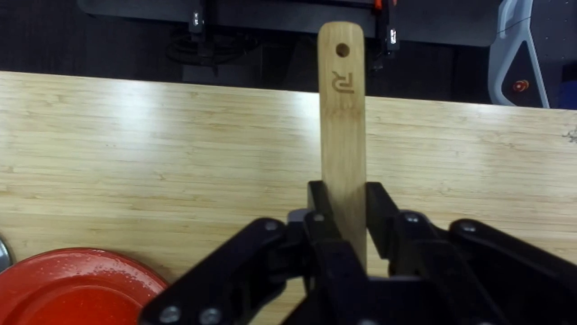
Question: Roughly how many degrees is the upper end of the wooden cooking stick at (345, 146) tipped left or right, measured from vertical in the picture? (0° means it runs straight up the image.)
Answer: Left by 3 degrees

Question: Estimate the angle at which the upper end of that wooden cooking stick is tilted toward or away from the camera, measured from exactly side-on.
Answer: 0 degrees

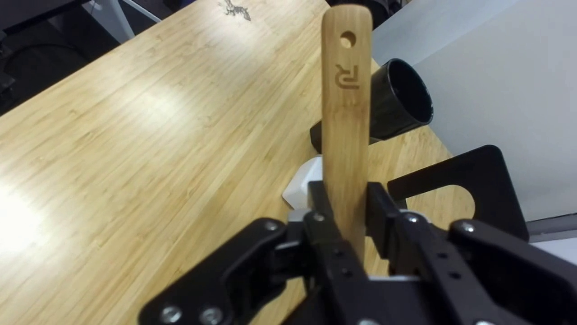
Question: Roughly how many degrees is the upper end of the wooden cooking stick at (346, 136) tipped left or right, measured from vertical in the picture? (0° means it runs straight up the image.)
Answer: 0 degrees

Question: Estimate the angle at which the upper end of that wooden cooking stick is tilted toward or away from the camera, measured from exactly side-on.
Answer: Toward by 6 degrees

